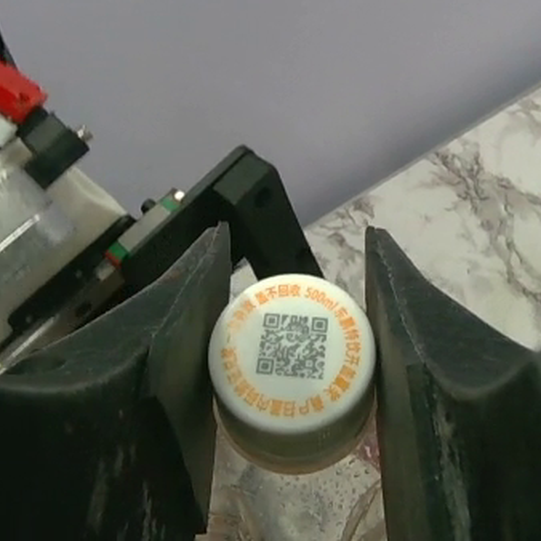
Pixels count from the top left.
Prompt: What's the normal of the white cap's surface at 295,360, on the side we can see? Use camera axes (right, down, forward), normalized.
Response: [-0.08, -0.46, -0.88]

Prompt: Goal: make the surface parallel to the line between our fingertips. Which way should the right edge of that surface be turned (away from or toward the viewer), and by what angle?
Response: turn it 1 degree toward the viewer

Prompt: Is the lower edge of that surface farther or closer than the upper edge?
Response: closer

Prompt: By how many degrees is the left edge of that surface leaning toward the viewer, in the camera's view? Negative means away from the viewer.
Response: -3

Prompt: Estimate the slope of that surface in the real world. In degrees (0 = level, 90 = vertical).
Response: 19 degrees

